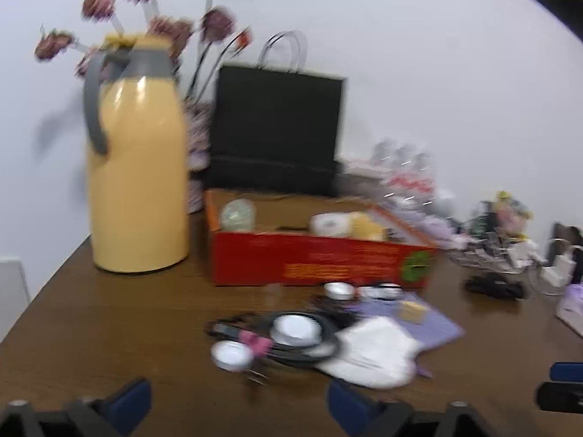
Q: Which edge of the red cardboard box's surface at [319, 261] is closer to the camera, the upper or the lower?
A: The upper edge
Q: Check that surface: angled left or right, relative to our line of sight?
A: Right
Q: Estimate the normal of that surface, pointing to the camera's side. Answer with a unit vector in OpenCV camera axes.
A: (0.27, 0.32, -0.91)
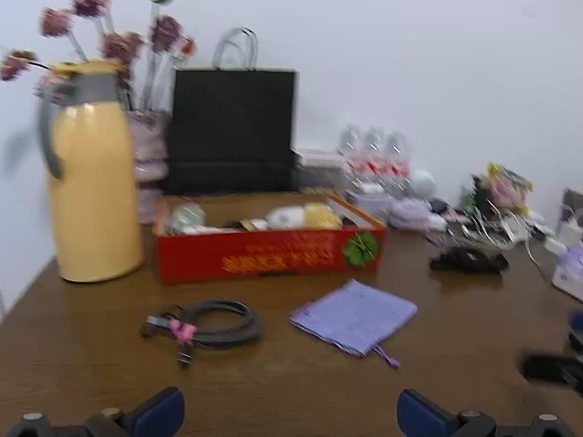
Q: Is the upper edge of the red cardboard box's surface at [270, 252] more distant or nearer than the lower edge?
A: Nearer
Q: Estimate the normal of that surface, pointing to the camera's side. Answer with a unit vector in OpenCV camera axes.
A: (0.29, 0.31, -0.91)
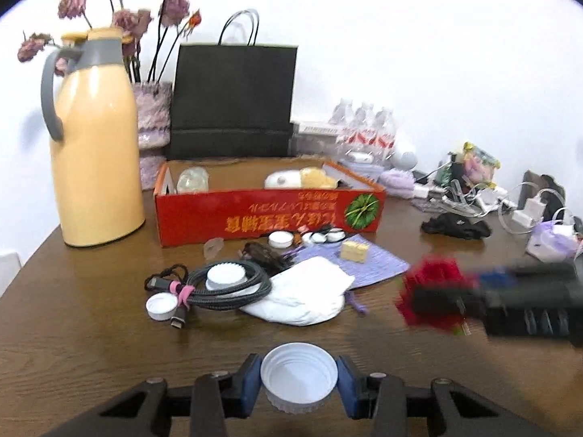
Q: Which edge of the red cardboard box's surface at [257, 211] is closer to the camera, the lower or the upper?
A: The upper edge
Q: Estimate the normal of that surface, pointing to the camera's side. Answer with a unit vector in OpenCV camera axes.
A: (0.32, 0.39, -0.86)
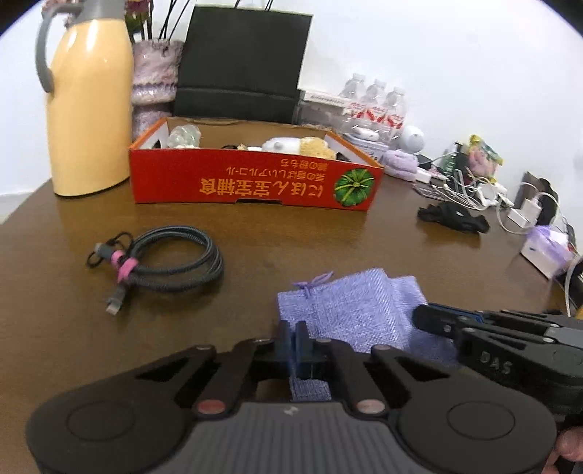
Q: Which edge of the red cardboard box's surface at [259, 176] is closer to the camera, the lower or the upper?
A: The upper edge
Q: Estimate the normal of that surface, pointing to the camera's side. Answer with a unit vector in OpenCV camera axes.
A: (0.23, 0.59, -0.78)
